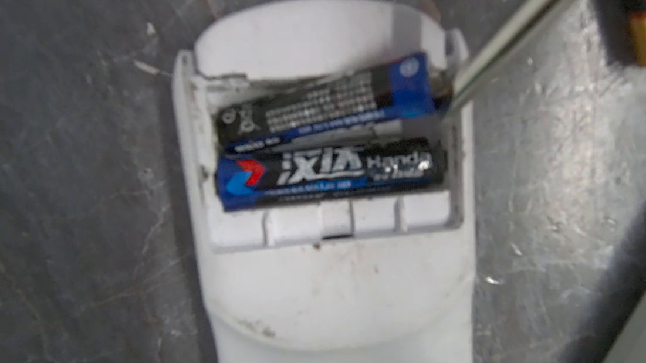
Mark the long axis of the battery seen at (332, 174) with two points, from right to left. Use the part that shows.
(444, 161) and (216, 187)

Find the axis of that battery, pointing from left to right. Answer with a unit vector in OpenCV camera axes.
(0.99, -0.10, 0.01)

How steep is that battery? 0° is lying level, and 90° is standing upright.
7°

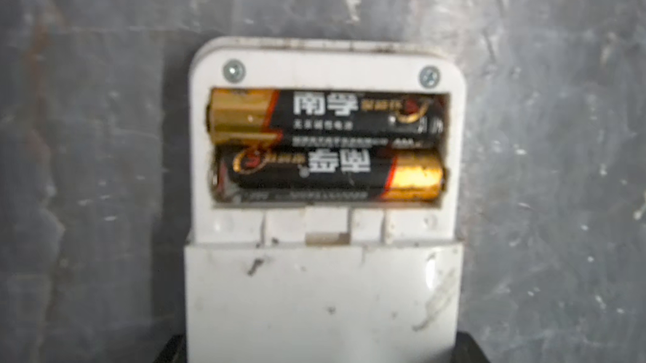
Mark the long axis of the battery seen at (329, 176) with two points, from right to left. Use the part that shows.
(444, 175) and (215, 176)

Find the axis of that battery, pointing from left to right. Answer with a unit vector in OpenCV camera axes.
(0.99, -0.01, 0.13)

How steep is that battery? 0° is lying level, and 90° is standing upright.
4°

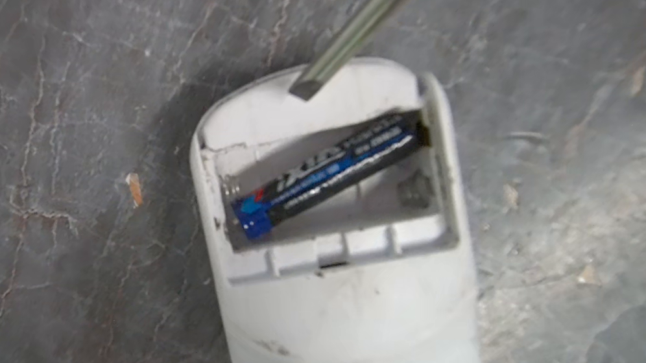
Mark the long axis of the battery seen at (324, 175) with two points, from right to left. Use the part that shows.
(423, 118) and (239, 224)

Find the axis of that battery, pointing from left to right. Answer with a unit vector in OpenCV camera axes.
(0.87, -0.50, 0.05)

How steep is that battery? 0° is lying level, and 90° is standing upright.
4°

